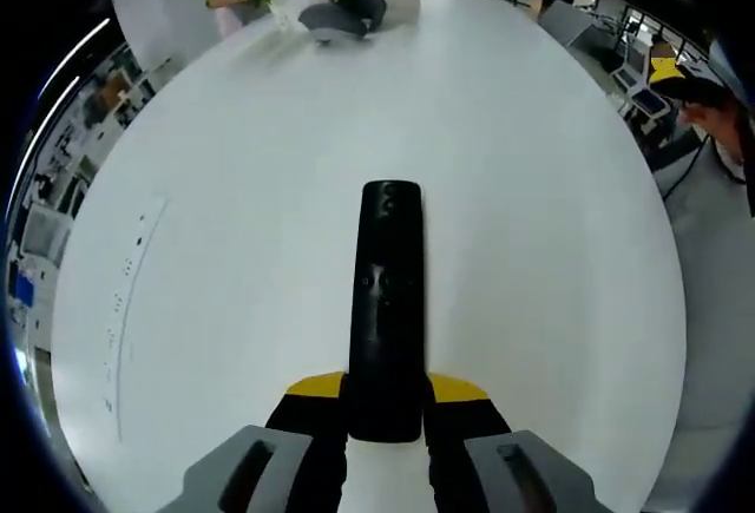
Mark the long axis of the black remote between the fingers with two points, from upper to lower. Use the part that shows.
(391,180) and (386,442)
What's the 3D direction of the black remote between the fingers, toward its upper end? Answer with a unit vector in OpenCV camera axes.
x=0.03, y=-0.94, z=0.33
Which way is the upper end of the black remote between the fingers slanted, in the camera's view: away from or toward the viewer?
away from the viewer
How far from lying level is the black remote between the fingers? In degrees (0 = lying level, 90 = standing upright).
1 deg
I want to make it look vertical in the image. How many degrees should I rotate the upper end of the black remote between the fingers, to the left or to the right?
turn it 1 deg to the left
